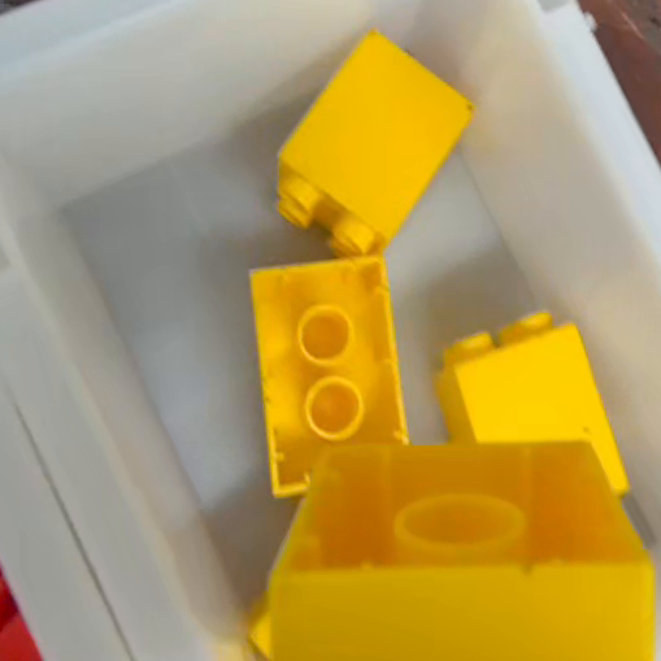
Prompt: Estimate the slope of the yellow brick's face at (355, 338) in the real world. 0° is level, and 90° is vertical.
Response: 4 degrees.

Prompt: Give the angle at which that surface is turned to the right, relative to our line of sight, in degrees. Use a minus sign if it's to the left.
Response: 2

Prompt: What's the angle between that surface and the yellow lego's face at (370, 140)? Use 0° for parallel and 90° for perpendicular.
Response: 4 degrees.

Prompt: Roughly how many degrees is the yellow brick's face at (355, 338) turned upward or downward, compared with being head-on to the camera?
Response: 3 degrees upward.

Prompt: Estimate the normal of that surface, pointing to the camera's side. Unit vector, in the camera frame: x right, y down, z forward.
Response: x=0.00, y=-0.06, z=-1.00

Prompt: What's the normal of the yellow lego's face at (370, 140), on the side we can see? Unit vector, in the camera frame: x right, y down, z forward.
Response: x=0.06, y=-0.07, z=-1.00

